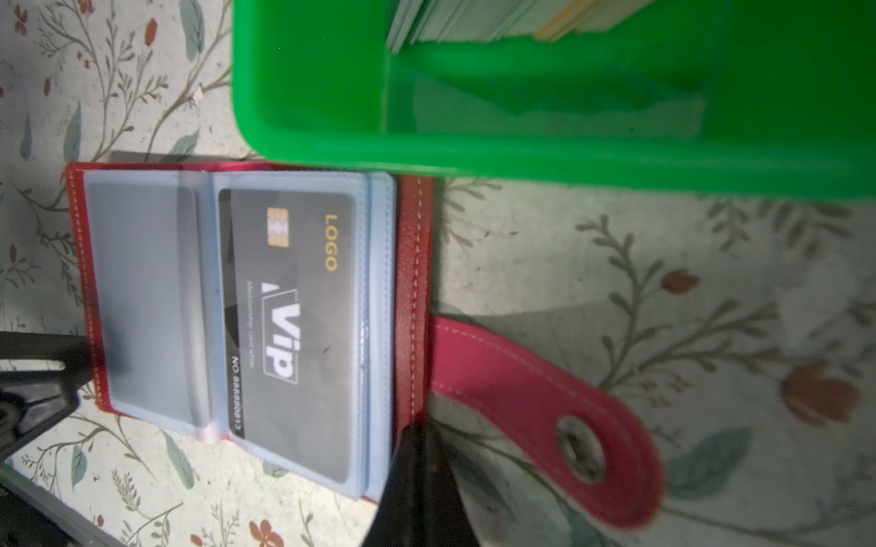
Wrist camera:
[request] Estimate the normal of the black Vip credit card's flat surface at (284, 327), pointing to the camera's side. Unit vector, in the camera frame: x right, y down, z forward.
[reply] [-0.31, 0.15, -0.94]
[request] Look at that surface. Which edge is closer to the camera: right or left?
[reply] right
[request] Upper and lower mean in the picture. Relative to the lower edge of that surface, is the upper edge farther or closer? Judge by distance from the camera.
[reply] closer
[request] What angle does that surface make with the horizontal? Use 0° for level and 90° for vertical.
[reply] 1°
